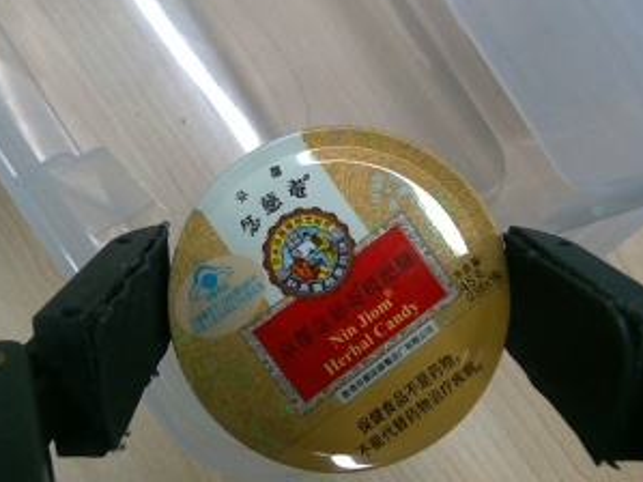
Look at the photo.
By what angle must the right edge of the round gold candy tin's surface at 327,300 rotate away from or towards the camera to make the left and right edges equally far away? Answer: Turn it 6° towards the camera
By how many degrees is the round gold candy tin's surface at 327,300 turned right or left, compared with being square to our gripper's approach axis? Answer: 1° right
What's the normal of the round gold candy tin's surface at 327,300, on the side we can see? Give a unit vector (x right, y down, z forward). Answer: [0.09, 0.03, -1.00]
